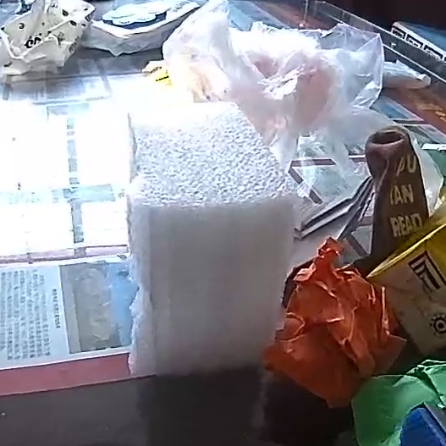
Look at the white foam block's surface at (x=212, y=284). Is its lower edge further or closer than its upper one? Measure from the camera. Further.
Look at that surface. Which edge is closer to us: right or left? Left.
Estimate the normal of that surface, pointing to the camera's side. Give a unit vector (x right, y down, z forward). (0.20, 0.53, -0.83)
